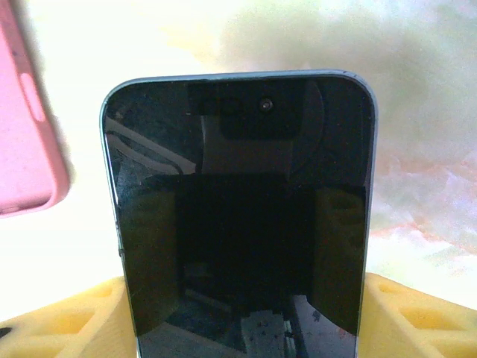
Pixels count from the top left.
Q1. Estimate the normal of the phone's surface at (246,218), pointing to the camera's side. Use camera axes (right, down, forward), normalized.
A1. (-0.02, 0.25, -0.97)

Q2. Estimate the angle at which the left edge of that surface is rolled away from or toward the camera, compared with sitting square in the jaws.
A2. 0°

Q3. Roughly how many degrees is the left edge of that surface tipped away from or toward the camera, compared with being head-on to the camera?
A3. 0°

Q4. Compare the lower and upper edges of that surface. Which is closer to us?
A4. the upper edge

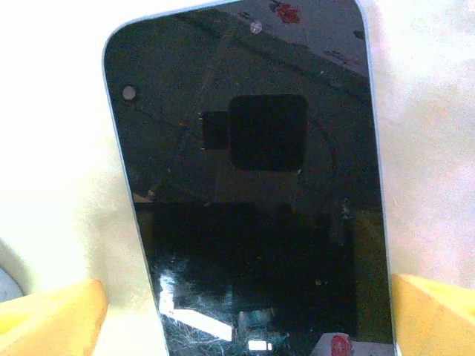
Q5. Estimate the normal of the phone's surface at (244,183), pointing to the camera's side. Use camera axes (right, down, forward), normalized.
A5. (-0.04, 0.15, -0.99)

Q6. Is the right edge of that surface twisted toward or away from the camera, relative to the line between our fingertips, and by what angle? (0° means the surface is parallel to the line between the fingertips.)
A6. toward the camera by 2°

